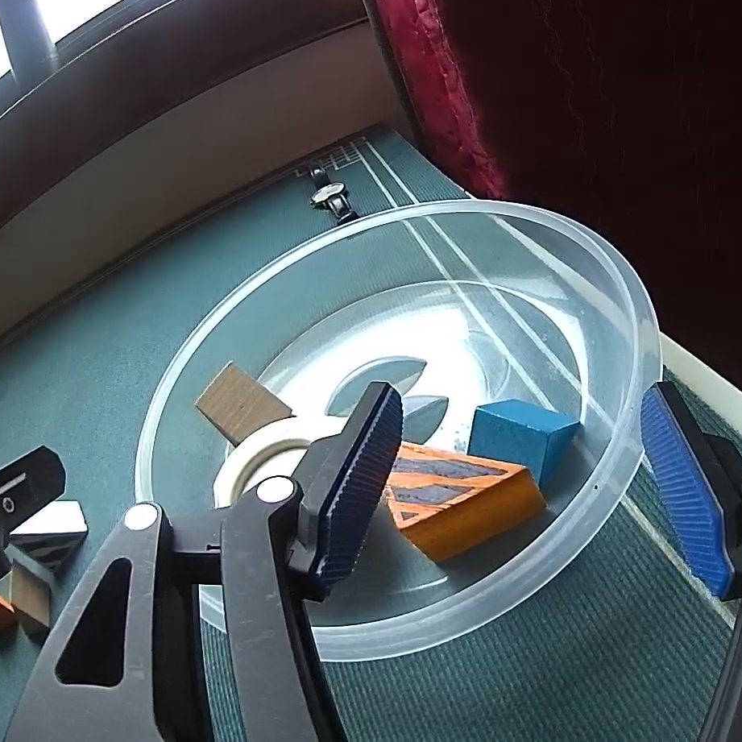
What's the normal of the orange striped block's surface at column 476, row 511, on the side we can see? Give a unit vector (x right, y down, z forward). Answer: [0.19, 0.58, -0.79]
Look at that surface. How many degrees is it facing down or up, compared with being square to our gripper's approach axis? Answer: 12 degrees down
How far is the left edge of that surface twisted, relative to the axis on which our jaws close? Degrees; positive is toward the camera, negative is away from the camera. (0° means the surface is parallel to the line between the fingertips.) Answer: 26
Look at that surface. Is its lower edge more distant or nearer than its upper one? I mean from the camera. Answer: More distant
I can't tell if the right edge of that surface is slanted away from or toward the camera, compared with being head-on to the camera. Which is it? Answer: Away
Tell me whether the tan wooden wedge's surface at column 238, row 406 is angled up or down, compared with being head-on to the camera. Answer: Up
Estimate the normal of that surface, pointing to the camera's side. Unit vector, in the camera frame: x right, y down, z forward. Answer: [0.14, -0.39, -0.91]
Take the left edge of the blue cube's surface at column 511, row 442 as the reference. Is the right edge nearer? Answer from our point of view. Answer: Yes
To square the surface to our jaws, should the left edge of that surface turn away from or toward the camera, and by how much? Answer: Turn it 23 degrees toward the camera
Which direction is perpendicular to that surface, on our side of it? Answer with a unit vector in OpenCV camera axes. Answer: [-0.65, -0.07, -0.75]
